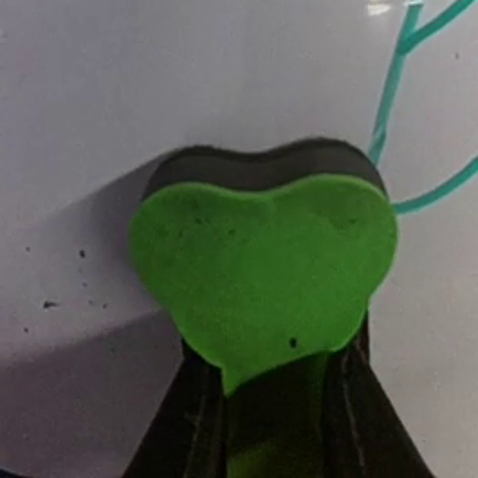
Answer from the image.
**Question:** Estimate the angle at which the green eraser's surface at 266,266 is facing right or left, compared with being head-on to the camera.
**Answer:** 0°

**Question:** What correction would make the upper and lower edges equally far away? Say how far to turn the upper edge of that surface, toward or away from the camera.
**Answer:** Turn it away from the camera by 23°

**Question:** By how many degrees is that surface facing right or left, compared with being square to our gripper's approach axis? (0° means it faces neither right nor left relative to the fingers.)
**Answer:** 0°

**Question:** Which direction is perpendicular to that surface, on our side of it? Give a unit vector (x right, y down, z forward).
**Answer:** [-0.05, 0.35, -0.93]

